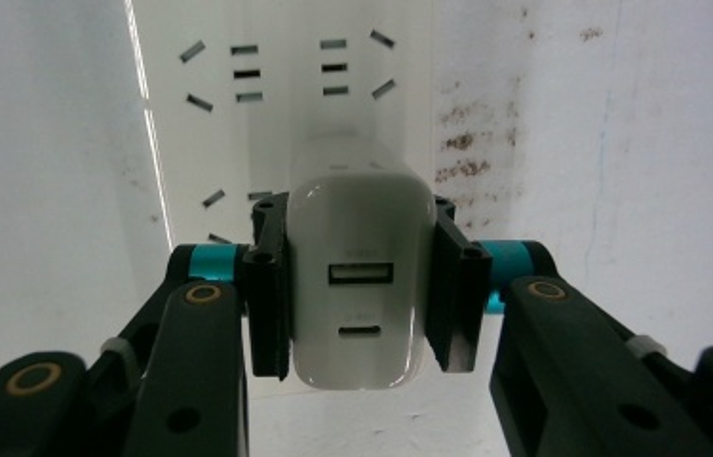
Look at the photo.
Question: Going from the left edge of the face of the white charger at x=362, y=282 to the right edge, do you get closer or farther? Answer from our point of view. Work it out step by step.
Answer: Normal (right, down, forward): [0.15, 0.31, -0.94]
Result: farther

